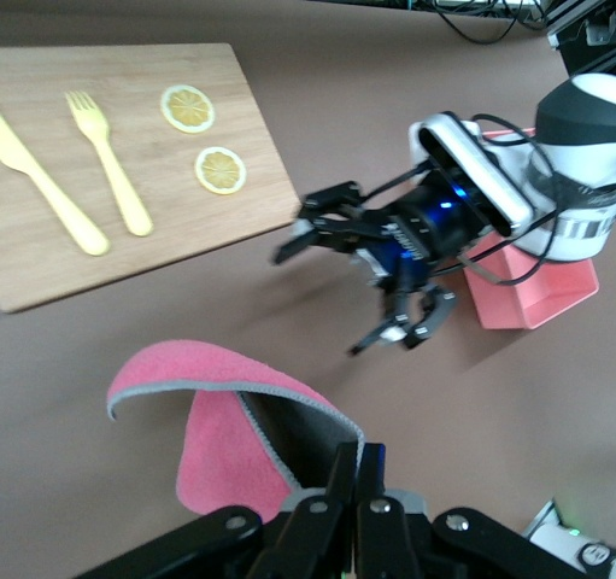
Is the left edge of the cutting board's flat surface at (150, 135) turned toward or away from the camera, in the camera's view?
toward the camera
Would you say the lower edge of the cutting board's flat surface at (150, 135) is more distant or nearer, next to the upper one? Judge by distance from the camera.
nearer
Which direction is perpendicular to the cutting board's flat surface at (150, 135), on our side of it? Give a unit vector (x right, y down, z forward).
[0.46, -0.20, -0.87]
